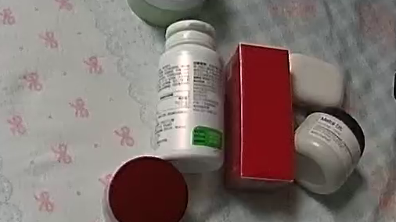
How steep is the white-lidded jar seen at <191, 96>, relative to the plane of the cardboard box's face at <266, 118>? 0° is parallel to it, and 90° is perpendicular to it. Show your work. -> Ends: upper <193, 19>; lower <188, 172>
Axis, lower to upper (right, down, forward): (0.03, -0.93, 0.37)
Other normal: (0.26, -0.33, -0.91)
Result: 1°
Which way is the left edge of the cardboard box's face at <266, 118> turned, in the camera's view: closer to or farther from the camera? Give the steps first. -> Normal (right, down, forward): (0.26, -0.33, -0.91)
Result: Closer
